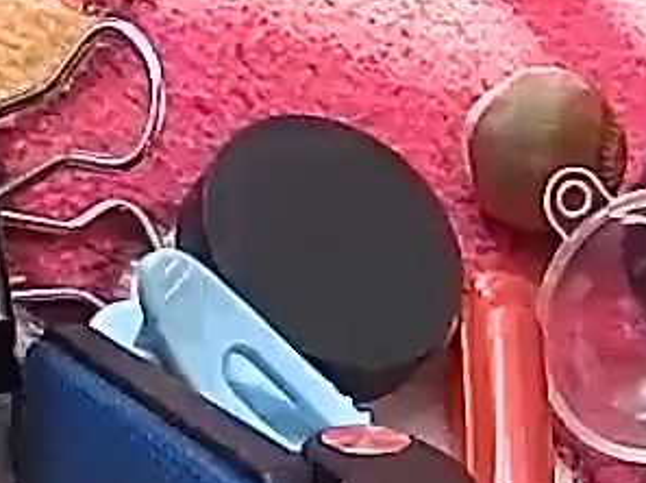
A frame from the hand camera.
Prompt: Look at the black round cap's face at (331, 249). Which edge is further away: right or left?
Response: the right edge

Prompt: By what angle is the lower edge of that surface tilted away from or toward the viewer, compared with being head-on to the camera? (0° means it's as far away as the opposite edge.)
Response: toward the viewer by 35 degrees

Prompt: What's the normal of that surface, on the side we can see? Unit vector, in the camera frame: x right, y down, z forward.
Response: (0.42, -0.53, -0.74)

